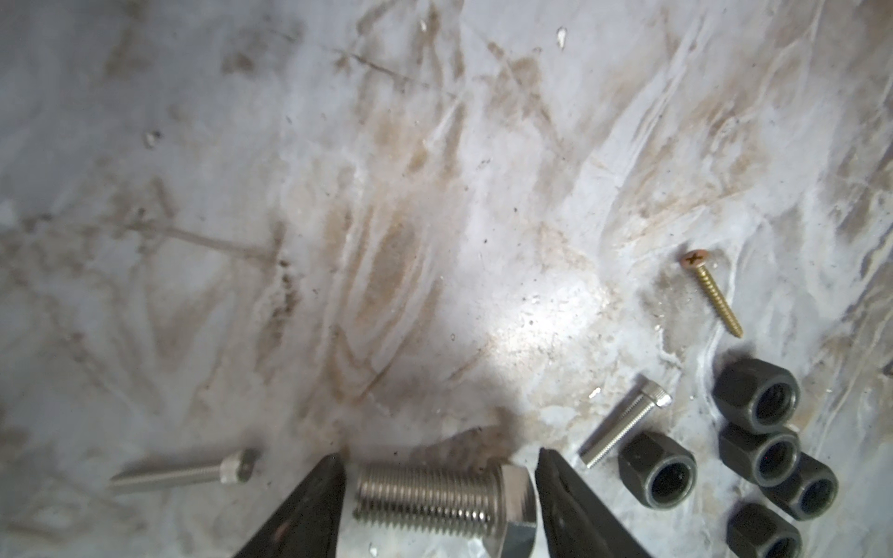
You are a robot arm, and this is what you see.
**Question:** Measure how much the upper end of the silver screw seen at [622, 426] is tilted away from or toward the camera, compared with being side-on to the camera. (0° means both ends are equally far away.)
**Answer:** toward by 3 degrees

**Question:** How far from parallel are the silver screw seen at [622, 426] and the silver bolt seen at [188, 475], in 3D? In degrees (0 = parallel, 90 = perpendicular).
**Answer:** 42 degrees

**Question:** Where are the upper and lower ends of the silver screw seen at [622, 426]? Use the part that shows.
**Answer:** [660, 386] and [585, 464]

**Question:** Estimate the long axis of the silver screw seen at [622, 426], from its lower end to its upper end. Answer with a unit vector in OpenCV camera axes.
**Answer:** (0.65, -0.75, -0.09)

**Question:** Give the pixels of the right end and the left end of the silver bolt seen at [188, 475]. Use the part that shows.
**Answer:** [254, 466] and [108, 487]

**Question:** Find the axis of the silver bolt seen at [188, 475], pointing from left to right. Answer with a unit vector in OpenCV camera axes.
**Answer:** (0.99, -0.14, 0.03)

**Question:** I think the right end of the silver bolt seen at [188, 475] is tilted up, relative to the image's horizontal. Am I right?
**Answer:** yes

